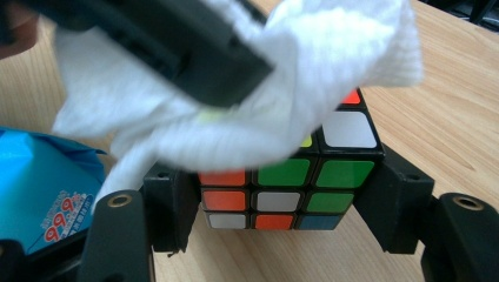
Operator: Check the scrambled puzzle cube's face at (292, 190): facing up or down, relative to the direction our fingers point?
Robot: Down
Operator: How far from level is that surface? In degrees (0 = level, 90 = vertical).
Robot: 80 deg
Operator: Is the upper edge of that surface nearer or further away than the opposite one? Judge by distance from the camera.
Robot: Nearer
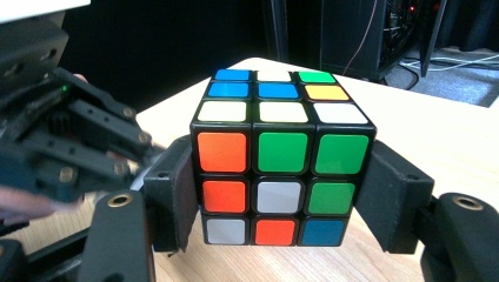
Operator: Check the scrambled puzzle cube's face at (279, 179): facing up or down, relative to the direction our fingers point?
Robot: Down
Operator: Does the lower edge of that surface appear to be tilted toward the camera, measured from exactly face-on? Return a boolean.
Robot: False
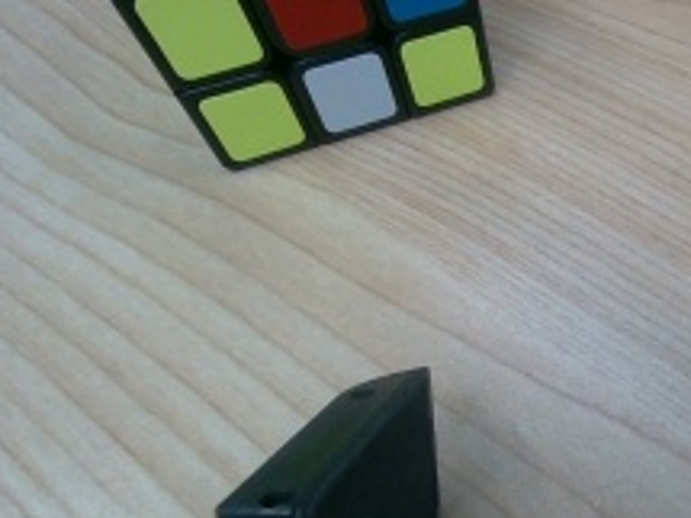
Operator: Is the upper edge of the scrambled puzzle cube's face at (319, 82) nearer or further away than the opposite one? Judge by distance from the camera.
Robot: Nearer
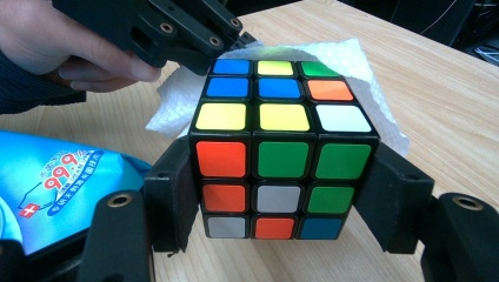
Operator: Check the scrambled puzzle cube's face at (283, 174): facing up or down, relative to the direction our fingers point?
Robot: Down
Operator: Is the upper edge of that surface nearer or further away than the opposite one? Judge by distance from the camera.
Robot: Nearer
